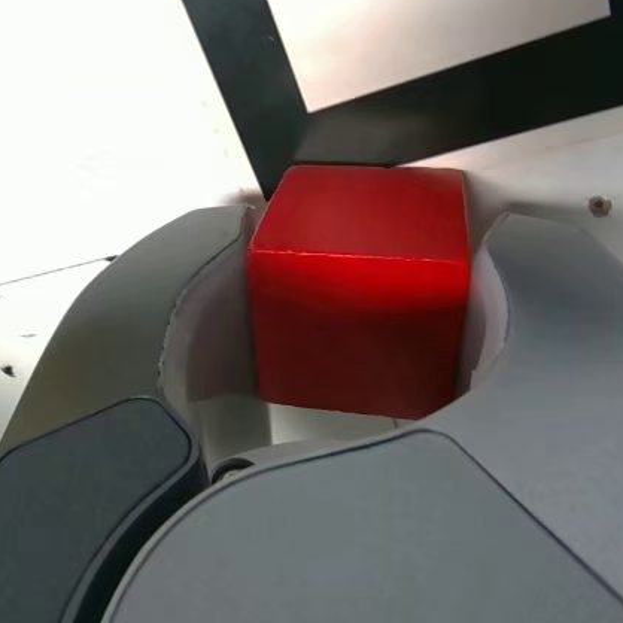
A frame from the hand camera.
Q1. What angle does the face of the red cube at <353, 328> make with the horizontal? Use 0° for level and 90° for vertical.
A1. 4°

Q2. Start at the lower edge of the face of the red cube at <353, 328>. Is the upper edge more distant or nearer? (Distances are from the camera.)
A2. nearer

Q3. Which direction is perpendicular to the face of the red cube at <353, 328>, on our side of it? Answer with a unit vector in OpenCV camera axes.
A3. x=-0.16, y=0.53, z=-0.84

